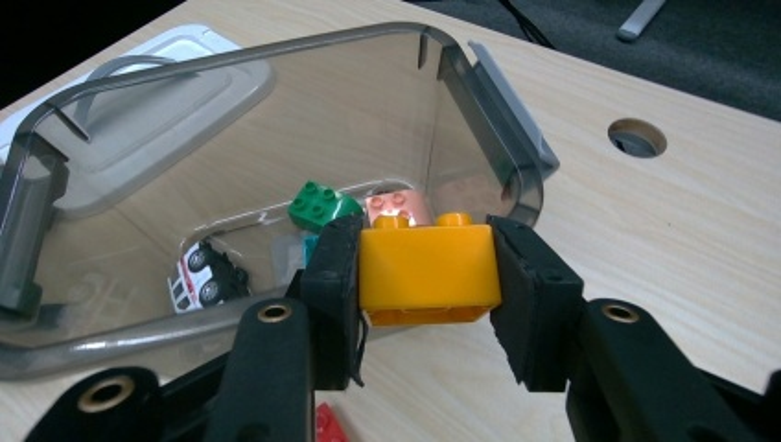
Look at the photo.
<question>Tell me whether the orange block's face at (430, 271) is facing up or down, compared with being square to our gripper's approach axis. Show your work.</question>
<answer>Normal (right, down, forward): x=-0.01, y=-0.39, z=-0.92
Fingers: x=-0.01, y=-0.29, z=0.96
Result: up</answer>
